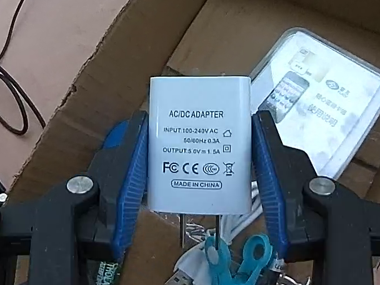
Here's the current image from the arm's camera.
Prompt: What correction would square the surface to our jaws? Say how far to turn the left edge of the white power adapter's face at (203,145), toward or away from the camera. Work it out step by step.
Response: Normal (right, down, forward): (-0.08, -0.06, -1.00)
Line between the fingertips: (1.00, 0.01, -0.02)
Result: turn it toward the camera by 3 degrees

